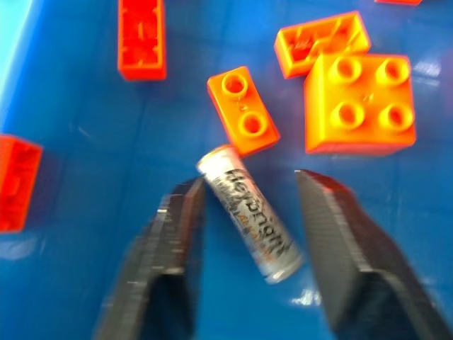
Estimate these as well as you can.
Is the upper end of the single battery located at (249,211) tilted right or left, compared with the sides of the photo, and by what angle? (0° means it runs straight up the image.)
left by 32°
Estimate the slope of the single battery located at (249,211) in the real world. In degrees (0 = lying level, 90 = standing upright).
2°
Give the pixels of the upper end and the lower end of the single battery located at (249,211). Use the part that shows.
(211,151) and (290,276)
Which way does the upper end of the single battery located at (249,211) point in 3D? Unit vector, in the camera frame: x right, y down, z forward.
x=-0.52, y=-0.83, z=0.18
